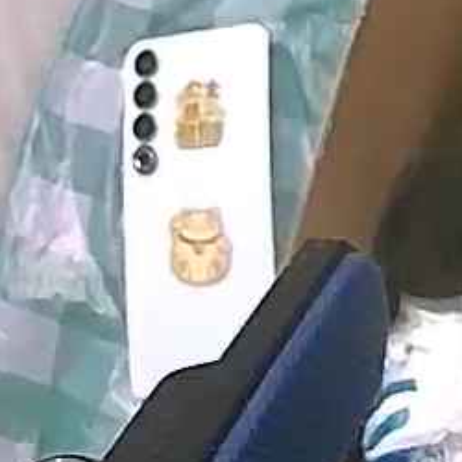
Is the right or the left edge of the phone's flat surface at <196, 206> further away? The left edge
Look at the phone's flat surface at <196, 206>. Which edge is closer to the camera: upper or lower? The lower edge
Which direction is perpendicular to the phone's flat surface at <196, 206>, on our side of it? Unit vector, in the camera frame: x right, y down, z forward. (-0.45, -0.17, -0.88)
